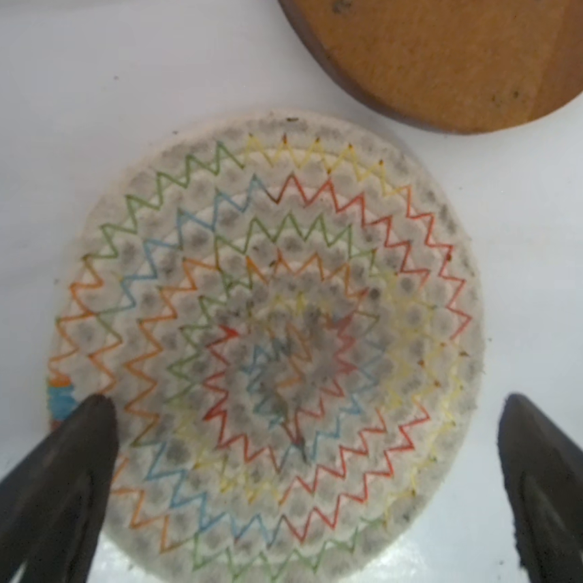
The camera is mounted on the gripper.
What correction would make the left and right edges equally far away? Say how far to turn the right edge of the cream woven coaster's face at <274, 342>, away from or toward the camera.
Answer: Turn it 5° toward the camera.
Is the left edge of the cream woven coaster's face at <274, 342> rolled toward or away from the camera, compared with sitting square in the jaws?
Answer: Toward.
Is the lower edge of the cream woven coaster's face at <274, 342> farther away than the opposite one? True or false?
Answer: True.
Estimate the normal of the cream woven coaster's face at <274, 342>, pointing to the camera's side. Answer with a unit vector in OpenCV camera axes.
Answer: [0.12, 0.25, -0.96]
